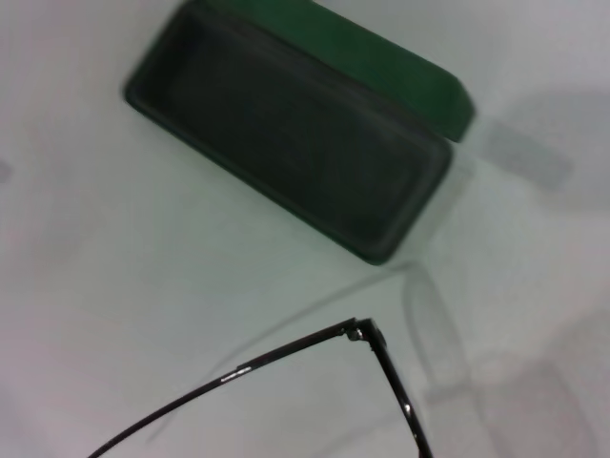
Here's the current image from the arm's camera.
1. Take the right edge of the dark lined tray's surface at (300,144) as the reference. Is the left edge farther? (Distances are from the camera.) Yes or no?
yes
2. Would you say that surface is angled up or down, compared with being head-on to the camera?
up
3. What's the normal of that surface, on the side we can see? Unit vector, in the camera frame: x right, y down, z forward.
(-0.24, -0.16, -0.96)
